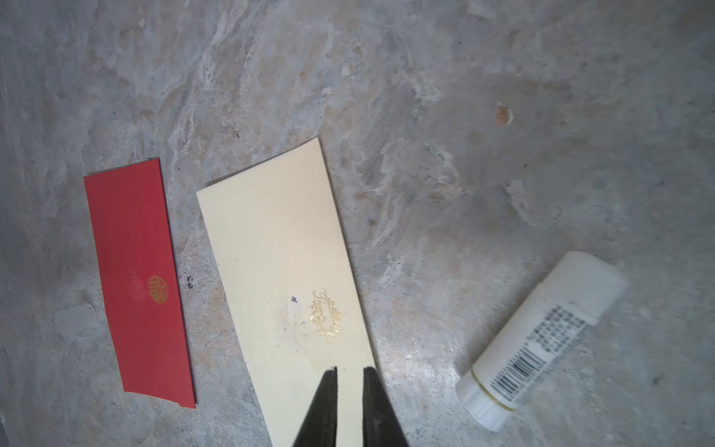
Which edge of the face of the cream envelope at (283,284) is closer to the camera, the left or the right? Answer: right
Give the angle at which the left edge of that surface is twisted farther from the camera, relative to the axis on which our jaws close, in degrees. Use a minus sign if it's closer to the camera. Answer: 22
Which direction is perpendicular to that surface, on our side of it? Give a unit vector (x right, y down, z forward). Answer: [-0.32, 0.07, -0.94]
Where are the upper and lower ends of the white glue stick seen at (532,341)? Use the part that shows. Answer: (604,261) and (468,412)
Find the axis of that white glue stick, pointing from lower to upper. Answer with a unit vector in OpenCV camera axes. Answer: [0.48, -0.85, -0.22]
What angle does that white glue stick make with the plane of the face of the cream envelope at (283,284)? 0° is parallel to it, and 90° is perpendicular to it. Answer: 0°
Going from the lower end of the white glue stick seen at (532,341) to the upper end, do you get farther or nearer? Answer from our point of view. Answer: nearer
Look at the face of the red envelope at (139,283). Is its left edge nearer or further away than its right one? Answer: further away
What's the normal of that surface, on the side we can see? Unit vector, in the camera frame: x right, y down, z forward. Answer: [-0.31, 0.07, -0.95]
